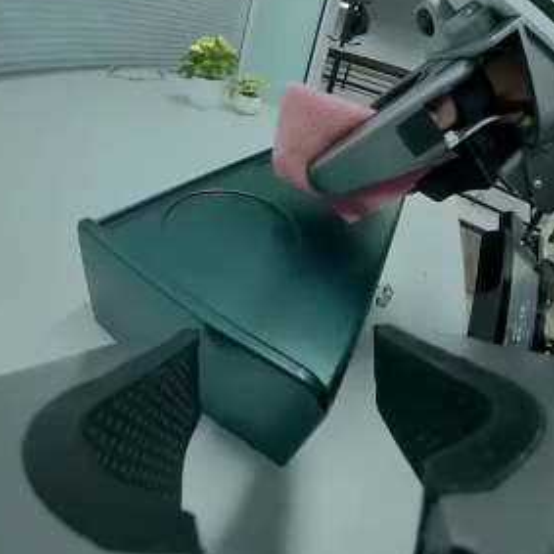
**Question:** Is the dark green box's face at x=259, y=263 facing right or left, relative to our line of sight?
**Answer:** right

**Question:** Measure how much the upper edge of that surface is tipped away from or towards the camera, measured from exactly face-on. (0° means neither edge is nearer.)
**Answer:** 47° away

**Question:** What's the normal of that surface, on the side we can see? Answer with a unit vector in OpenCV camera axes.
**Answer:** (0.21, -0.70, -0.69)

